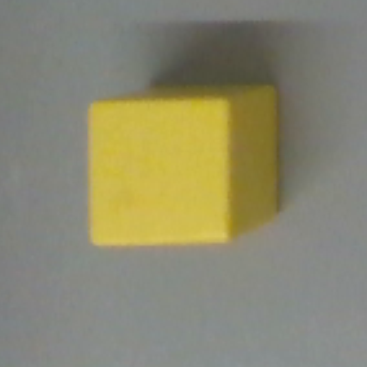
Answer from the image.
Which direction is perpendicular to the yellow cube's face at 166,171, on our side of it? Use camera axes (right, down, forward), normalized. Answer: (-0.34, 0.11, -0.93)
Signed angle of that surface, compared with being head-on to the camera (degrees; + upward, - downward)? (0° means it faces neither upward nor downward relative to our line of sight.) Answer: -6
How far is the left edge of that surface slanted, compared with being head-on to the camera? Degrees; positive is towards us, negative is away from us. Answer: -21
